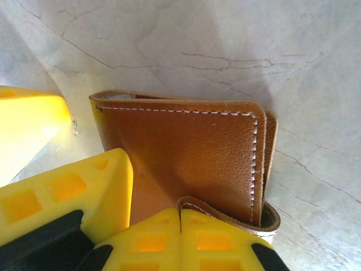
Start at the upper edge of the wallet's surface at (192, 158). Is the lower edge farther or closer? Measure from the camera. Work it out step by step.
Normal (right, down, forward): [-0.48, 0.46, -0.75]
Result: Farther.
